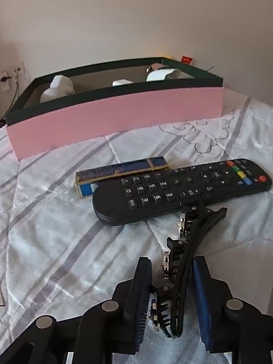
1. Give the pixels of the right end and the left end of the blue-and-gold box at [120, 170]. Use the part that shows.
[167, 160] and [74, 182]
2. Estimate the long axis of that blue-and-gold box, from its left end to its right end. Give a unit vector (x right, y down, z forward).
(0.96, -0.23, 0.17)
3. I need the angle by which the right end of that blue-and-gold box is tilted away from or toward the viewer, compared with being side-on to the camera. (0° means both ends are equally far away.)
7 deg away
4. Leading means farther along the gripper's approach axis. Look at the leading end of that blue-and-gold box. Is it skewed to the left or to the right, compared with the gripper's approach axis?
Right
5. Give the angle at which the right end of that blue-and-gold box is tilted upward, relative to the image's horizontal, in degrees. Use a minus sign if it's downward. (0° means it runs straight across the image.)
13
